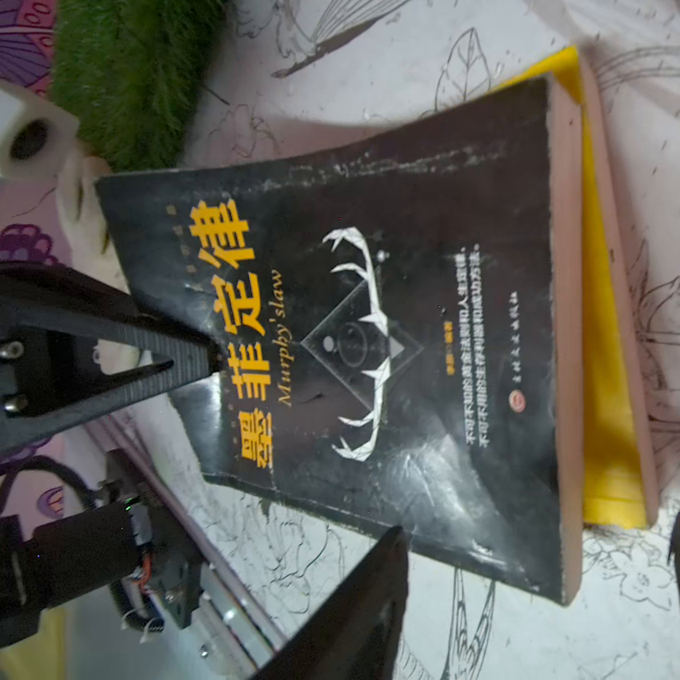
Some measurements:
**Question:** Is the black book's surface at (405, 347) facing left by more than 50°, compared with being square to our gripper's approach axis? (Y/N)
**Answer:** N

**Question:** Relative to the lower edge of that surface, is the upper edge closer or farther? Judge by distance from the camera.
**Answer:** Closer

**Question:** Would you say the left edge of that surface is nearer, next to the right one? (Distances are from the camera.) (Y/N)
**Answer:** N

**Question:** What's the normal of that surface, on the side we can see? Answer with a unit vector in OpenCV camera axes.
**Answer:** [-0.81, 0.12, -0.58]

